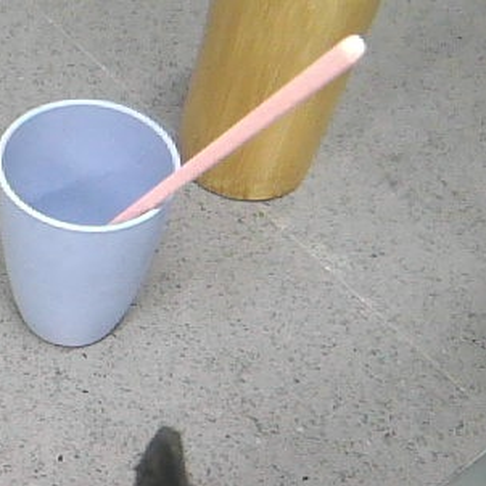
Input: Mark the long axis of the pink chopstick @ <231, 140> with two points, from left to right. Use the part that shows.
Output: <114, 226> and <364, 41>
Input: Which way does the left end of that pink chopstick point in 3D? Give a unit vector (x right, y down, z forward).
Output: [-0.61, 0.34, 0.71]
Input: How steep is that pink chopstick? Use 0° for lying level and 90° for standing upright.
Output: 61 degrees
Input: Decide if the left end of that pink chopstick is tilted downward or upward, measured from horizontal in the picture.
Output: downward
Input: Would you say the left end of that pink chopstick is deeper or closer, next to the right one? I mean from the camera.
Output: deeper
